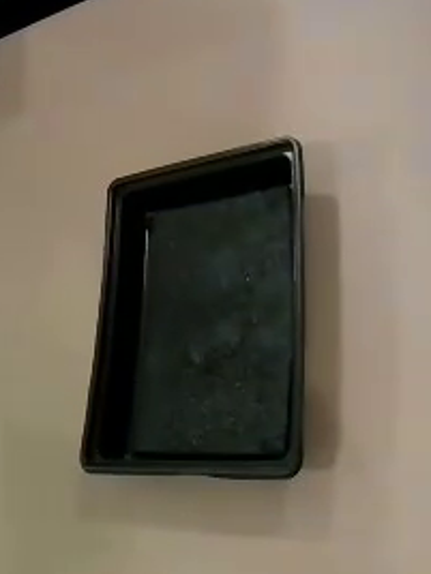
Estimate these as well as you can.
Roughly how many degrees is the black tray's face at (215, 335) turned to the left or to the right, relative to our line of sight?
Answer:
29 degrees left
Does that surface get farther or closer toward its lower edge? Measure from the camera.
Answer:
Closer
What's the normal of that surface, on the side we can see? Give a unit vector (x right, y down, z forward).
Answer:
x=-0.46, y=-0.38, z=-0.80
